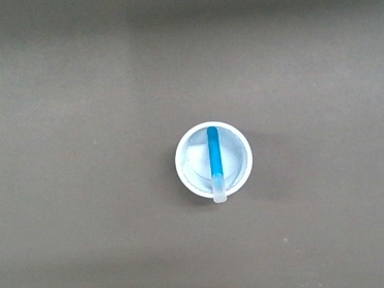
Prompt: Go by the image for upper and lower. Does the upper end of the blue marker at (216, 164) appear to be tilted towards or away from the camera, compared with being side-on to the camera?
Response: Away from the camera

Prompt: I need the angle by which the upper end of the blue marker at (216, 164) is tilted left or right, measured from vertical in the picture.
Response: 6° left

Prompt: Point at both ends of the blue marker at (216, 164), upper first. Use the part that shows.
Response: (212, 126) and (220, 202)

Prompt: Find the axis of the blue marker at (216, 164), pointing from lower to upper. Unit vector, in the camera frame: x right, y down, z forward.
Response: x=-0.06, y=-0.85, z=0.53

